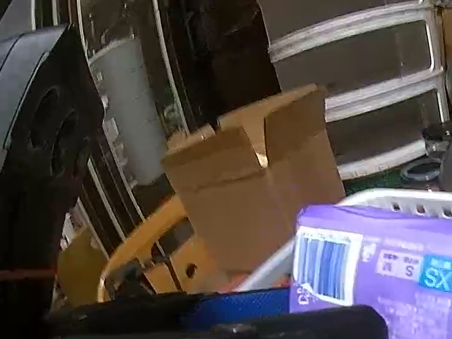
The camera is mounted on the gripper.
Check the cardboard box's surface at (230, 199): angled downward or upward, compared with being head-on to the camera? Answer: Downward.
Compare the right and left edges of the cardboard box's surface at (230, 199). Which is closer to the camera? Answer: The right edge.
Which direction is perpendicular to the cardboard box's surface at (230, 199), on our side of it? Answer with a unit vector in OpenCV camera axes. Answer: [-0.67, 0.49, -0.56]
